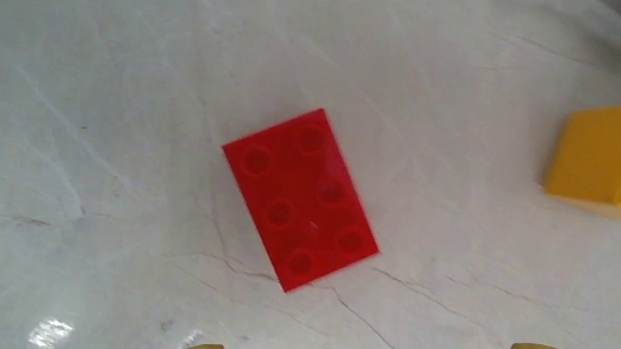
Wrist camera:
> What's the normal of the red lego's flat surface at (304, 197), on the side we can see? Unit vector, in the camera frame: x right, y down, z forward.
[0.09, 0.06, -0.99]
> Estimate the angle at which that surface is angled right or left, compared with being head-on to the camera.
5 degrees right
